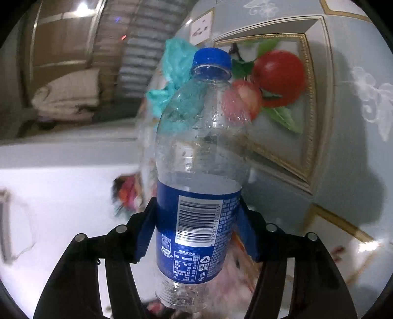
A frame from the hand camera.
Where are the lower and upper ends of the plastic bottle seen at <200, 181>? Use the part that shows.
<184, 311> and <212, 47>
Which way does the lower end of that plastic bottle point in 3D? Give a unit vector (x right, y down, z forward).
[-0.10, 0.99, -0.04]
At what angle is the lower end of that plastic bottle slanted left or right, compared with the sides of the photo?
6° left
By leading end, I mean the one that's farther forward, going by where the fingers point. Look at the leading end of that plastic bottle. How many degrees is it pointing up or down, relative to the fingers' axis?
74° up
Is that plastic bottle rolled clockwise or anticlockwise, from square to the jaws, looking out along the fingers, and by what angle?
6° clockwise
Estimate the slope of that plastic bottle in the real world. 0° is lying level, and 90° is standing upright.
8°
